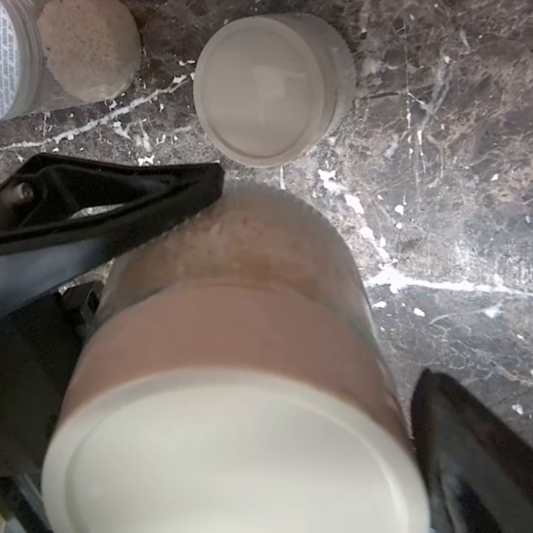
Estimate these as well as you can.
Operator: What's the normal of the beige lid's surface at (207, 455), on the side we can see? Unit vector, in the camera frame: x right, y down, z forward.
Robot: x=0.04, y=0.64, z=-0.77
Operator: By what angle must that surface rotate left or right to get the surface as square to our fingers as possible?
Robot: turn it right by 5 degrees
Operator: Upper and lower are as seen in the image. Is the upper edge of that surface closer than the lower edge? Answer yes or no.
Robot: yes
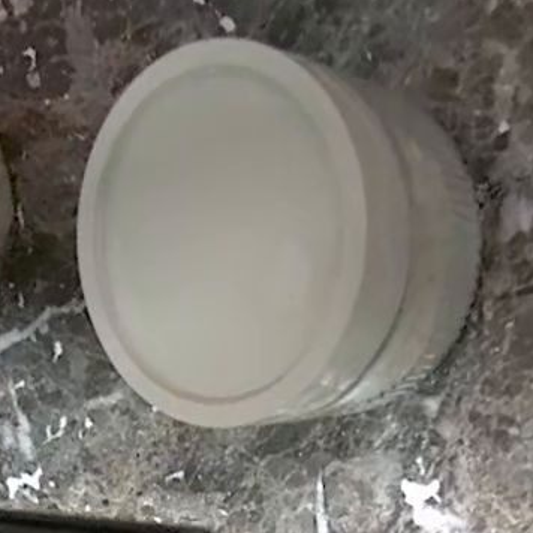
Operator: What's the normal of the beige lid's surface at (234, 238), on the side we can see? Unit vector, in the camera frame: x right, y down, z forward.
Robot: x=-0.52, y=0.01, z=-0.85
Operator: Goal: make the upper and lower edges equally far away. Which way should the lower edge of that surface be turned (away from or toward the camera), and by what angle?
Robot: turn it away from the camera by 1 degree
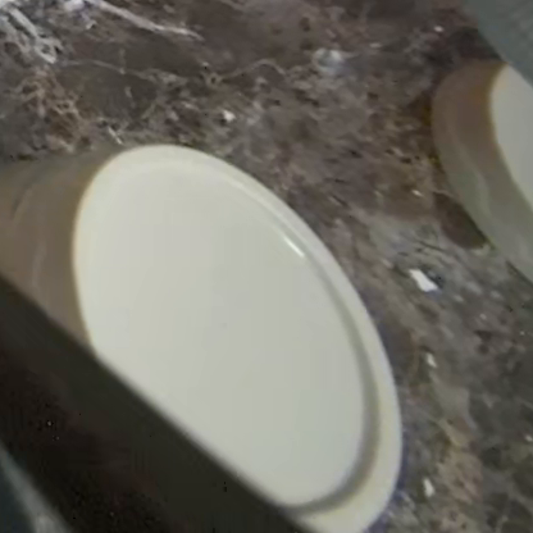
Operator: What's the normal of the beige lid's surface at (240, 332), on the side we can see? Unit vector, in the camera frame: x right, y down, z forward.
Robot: x=0.71, y=-0.14, z=-0.69
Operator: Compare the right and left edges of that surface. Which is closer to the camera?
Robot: the left edge
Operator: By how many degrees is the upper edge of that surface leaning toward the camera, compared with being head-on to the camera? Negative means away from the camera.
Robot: -8
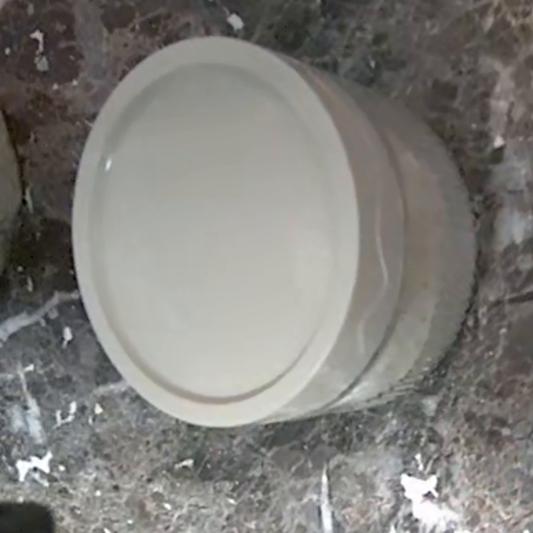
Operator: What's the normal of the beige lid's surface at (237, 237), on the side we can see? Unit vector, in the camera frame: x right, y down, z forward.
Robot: x=-0.56, y=0.02, z=-0.83
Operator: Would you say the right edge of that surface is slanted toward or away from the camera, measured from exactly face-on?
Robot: toward the camera
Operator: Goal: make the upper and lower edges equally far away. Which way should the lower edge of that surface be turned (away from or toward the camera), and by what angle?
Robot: 0 degrees
